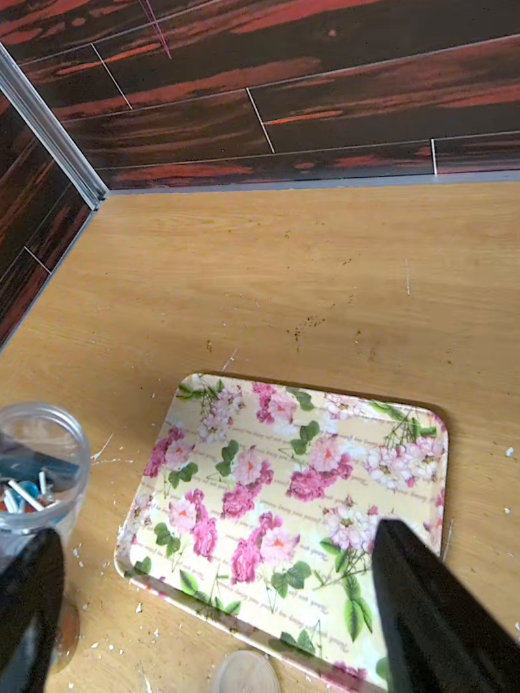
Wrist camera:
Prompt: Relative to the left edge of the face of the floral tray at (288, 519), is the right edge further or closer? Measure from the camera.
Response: closer

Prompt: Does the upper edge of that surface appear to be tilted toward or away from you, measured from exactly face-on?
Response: away from me

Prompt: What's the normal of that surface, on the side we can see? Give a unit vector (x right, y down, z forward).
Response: x=-0.34, y=-0.51, z=-0.79

